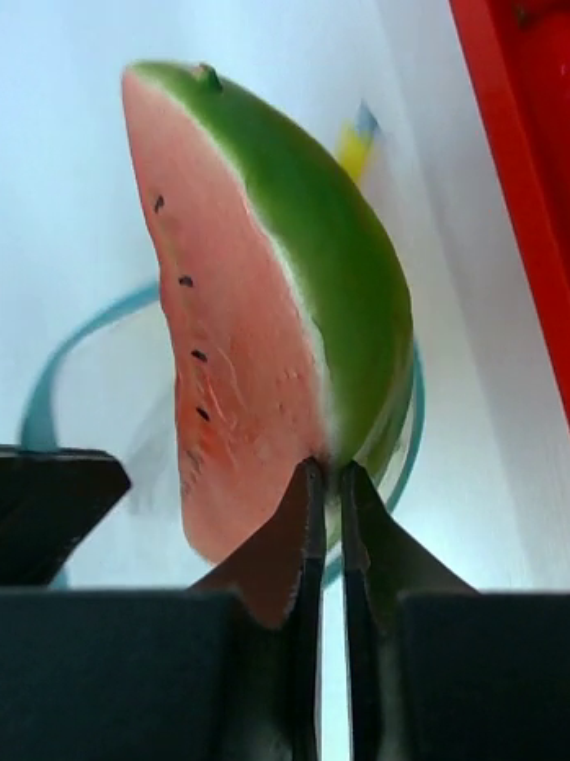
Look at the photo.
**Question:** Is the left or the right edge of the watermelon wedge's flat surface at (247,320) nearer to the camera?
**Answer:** The right edge

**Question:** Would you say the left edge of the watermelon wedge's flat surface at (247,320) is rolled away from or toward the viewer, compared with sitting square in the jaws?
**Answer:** Away from the viewer

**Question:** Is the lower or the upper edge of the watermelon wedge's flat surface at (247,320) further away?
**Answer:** The lower edge

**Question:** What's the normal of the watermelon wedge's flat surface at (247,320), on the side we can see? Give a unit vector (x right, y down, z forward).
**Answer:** x=-0.76, y=0.32, z=-0.57

